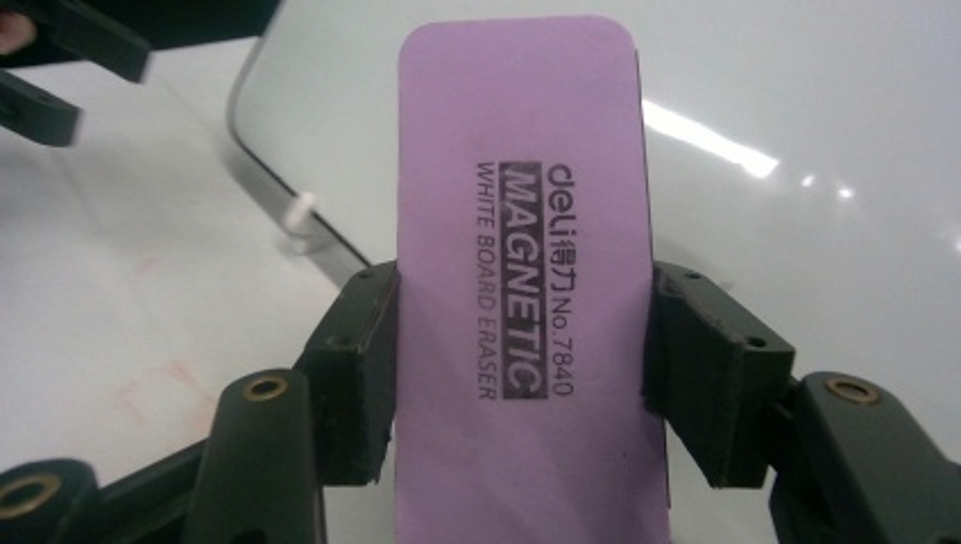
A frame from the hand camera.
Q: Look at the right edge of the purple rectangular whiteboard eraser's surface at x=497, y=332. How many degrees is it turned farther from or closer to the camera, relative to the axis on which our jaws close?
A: 4 degrees closer
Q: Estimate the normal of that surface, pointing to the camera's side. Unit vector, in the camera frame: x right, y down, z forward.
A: (-0.06, -0.11, -0.99)
